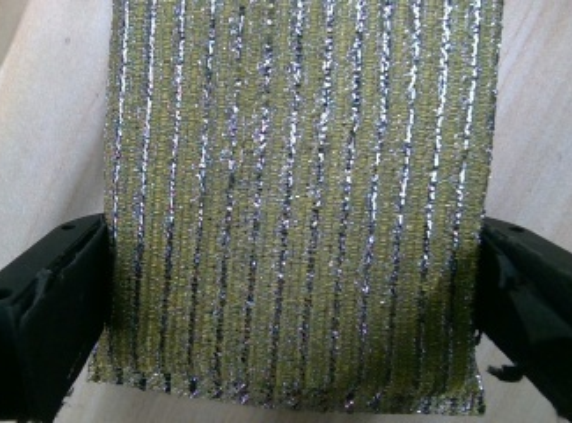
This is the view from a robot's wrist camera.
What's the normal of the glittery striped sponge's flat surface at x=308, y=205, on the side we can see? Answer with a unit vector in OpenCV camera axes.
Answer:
(0.05, 0.06, -1.00)
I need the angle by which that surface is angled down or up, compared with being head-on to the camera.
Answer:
2 degrees down
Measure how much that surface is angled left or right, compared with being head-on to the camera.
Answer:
6 degrees right
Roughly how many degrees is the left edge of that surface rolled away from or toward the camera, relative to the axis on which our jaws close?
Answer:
2 degrees away from the camera
